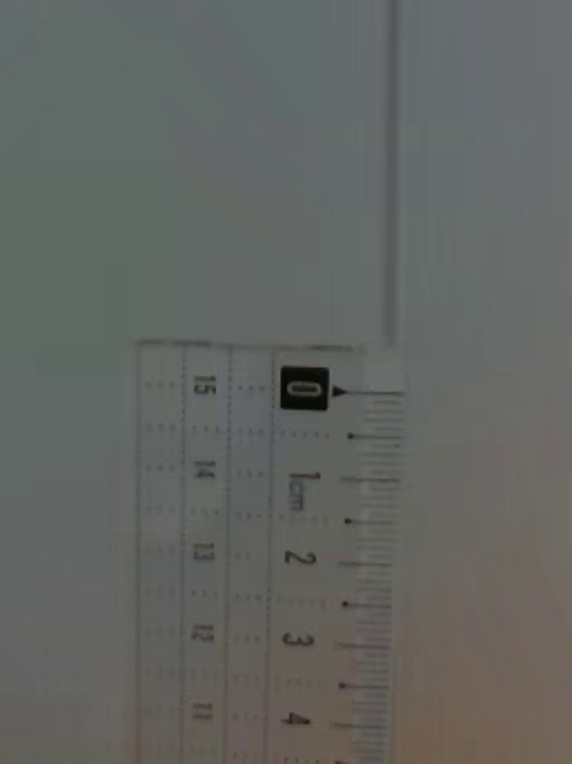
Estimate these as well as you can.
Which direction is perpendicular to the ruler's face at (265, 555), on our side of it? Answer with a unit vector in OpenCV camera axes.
[0.68, 0.02, -0.73]

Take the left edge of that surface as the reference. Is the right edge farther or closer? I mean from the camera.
farther

